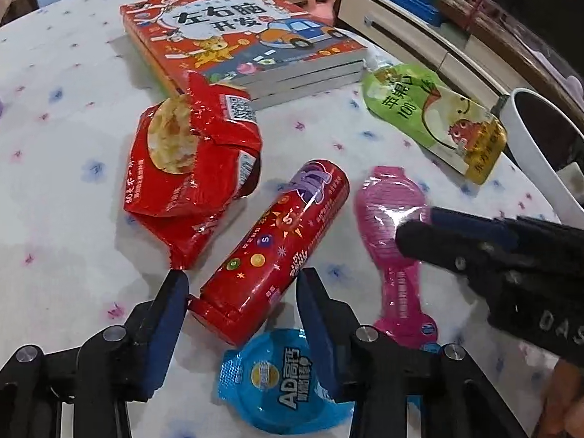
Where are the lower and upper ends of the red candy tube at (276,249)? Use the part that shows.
(216,333) and (332,162)
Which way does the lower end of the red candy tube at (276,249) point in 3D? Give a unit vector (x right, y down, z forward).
(-0.47, 0.69, -0.55)
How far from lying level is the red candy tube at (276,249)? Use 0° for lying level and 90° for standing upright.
2°.
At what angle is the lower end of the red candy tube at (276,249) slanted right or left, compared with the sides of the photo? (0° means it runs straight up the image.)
Left by 34°.
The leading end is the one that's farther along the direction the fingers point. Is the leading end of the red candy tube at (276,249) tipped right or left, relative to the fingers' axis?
Right.
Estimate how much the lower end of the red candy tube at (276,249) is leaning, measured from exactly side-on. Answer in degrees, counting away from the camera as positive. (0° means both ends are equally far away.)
-30
